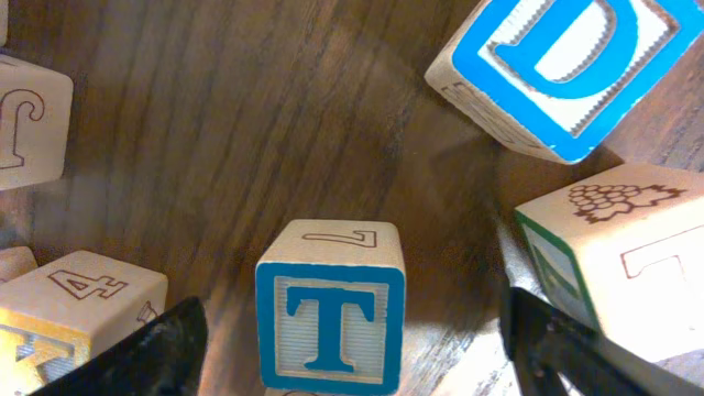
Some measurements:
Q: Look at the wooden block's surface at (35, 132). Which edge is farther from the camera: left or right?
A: Right.
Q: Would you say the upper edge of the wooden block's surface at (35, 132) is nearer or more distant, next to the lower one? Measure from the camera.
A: Nearer.
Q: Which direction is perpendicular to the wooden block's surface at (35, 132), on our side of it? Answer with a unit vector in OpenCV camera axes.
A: (0.96, 0.28, -0.01)
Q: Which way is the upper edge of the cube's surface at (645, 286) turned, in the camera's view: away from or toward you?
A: Toward.
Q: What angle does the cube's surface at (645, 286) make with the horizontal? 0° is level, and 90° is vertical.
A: 2°.
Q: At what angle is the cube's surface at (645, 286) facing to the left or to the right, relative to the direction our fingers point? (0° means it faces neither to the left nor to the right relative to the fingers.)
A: Left by 5°.
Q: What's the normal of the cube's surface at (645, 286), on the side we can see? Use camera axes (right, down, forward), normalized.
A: (-0.08, 0.19, -0.98)
